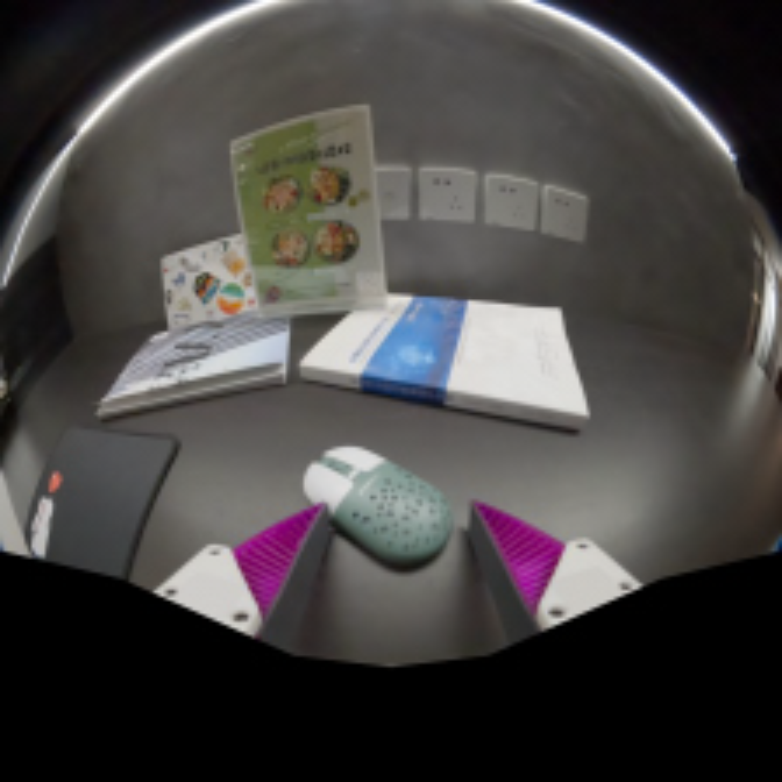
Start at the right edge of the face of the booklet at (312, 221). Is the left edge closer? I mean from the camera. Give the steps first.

Normal (right, down, forward): (-0.09, 0.59, -0.80)
Result: no

